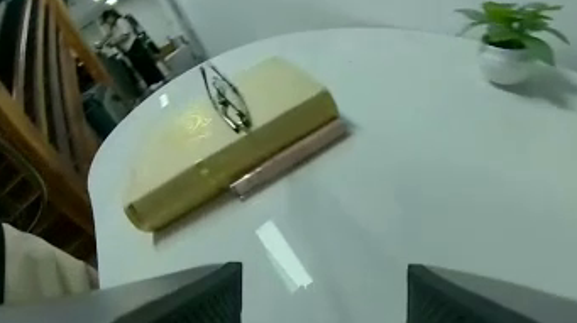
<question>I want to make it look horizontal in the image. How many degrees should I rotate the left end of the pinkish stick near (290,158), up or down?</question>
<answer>Turn it up by 31 deg.</answer>
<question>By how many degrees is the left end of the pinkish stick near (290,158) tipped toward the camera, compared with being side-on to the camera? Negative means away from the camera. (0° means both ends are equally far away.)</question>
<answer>3</answer>
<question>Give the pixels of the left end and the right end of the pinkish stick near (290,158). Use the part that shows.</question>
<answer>(233,193) and (347,124)</answer>
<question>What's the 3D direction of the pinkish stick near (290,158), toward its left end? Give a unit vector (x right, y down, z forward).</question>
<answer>(-0.85, 0.52, -0.04)</answer>
